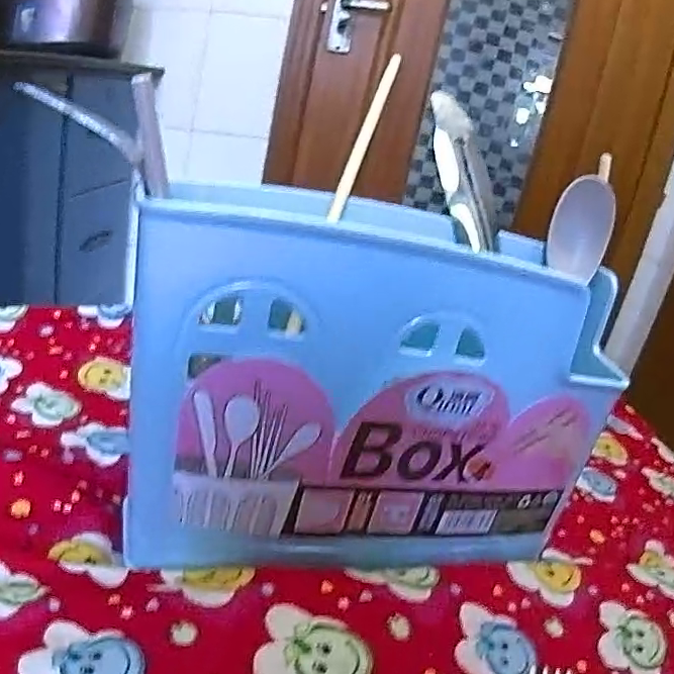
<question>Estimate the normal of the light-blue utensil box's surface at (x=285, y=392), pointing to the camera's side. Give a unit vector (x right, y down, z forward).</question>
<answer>(0.13, 0.35, -0.93)</answer>
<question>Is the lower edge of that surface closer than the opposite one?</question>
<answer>Nope.</answer>
